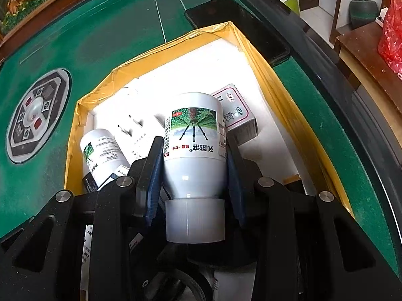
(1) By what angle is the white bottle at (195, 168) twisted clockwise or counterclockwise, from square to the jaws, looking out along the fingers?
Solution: 0 degrees
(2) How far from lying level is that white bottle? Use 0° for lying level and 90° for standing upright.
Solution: 9 degrees
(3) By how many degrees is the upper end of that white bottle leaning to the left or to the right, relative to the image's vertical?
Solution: 0 degrees
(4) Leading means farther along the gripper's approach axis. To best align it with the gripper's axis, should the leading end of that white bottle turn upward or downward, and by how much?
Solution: Turn it down by 49 degrees
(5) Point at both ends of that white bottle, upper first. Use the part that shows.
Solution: (195, 92) and (194, 243)
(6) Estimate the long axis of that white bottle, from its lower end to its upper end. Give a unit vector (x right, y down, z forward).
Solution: [-0.01, -0.98, 0.19]
